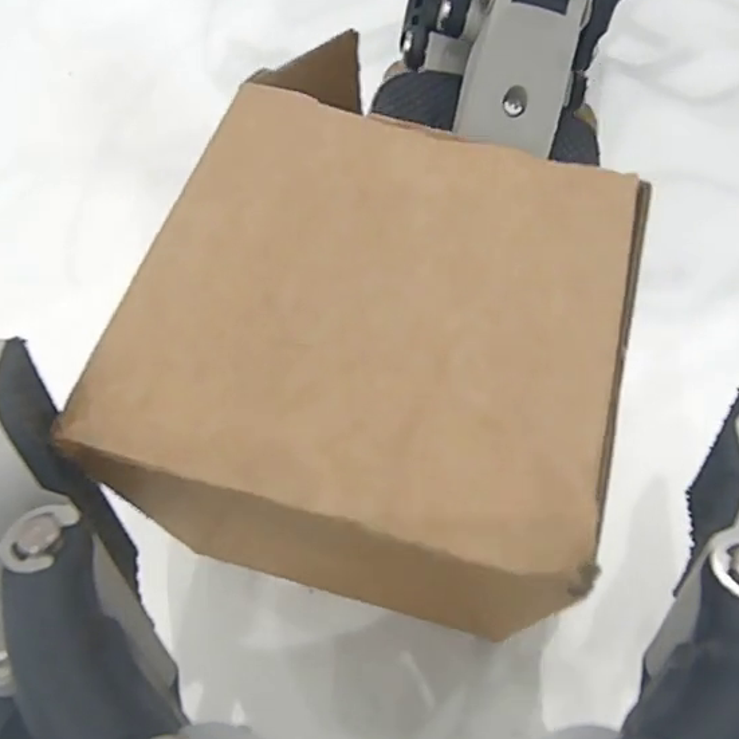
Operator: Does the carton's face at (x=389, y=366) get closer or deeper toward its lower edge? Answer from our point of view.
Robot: Closer
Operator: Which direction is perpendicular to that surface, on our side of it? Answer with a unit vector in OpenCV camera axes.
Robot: [-0.04, -0.48, -0.88]
